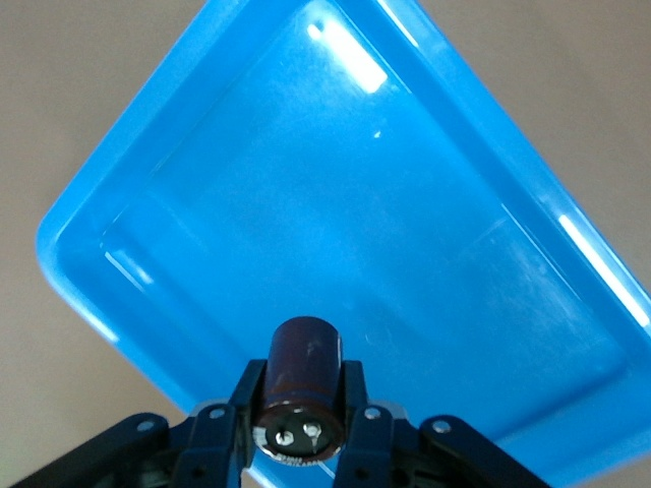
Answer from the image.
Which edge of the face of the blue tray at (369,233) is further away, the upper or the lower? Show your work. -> Normal (right, down, forward): x=-0.16, y=0.31, z=-0.94
Result: lower
